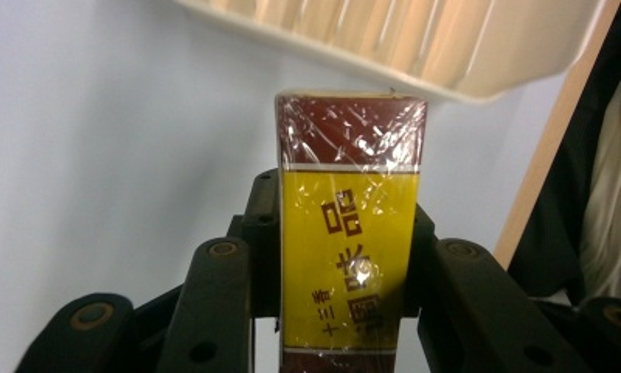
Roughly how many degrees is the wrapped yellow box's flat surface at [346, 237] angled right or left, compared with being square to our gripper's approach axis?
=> 0°.
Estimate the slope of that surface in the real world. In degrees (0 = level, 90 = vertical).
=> 5°.
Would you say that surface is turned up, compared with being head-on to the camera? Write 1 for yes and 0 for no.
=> 0
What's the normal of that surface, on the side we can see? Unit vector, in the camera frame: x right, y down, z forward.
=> (0.05, 0.20, -0.98)
